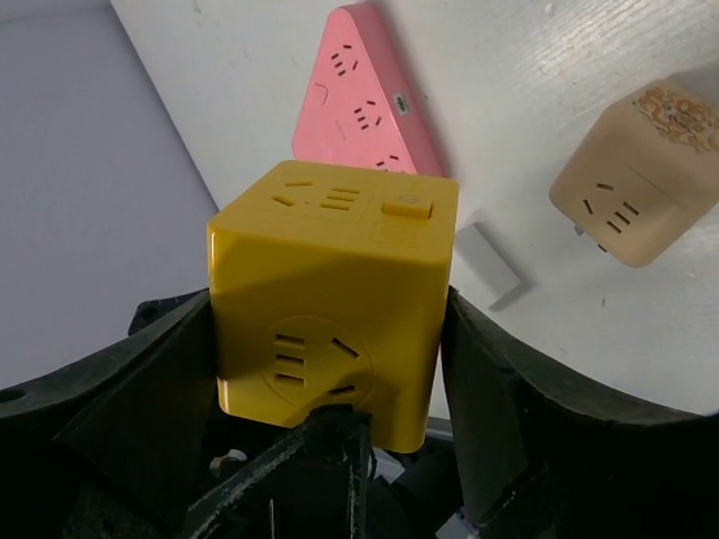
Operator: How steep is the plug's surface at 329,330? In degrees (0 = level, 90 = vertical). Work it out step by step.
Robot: Normal (right, down, forward): (-0.20, 0.46, -0.87)
Up: (-0.75, 0.44, -0.49)
Result: 39°
